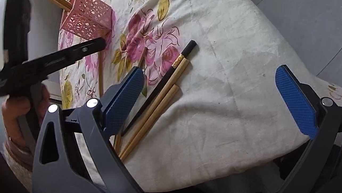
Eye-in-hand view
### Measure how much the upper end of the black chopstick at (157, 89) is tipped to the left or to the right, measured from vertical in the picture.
37 degrees right

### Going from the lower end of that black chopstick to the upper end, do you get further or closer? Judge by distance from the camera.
closer

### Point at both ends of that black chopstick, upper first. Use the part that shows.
(194, 40) and (122, 136)

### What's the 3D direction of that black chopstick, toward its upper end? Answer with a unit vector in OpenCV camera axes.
x=0.55, y=-0.70, z=-0.45

